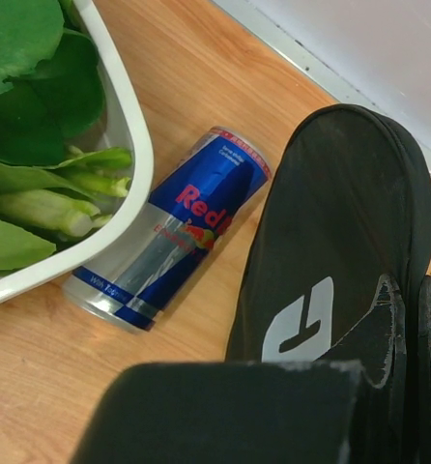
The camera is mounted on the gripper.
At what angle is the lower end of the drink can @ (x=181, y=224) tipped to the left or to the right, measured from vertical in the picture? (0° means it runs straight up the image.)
38 deg to the left

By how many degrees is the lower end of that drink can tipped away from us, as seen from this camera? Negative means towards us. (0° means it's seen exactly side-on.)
-12

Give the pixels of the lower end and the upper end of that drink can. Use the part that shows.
(x=107, y=320) and (x=246, y=140)

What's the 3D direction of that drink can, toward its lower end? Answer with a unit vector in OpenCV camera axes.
[-0.54, 0.81, -0.21]

